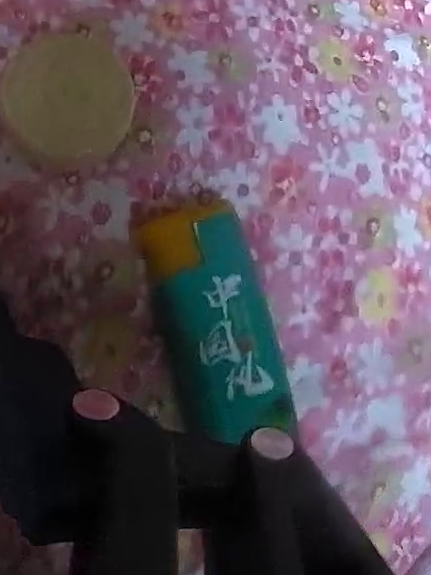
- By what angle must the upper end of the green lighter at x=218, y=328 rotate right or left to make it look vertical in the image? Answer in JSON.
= {"turn": "right", "degrees": 16}
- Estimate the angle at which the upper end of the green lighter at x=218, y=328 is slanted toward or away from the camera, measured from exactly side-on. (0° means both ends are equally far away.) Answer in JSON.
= {"direction": "away", "degrees": 2}
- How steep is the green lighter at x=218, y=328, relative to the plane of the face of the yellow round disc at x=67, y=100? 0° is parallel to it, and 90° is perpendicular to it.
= 5 degrees
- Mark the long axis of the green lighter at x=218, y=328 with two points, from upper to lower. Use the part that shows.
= x=176, y=204 and x=250, y=454
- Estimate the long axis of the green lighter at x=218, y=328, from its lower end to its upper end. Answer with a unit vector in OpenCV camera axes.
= x=-0.35, y=-0.93, z=0.10
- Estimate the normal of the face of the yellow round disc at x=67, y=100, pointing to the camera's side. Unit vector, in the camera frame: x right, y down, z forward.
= x=0.31, y=-0.12, z=-0.94
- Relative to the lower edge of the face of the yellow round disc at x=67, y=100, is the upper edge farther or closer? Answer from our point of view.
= farther
